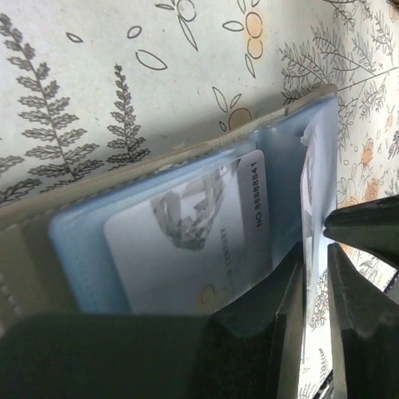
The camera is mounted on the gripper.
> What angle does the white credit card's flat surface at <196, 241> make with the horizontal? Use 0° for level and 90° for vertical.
2 degrees.
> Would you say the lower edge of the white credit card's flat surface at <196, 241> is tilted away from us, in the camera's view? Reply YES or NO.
YES
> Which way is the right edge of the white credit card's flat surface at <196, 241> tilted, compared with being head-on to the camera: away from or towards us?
Away.
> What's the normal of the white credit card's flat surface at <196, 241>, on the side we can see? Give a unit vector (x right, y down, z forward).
(0.69, 0.19, -0.70)
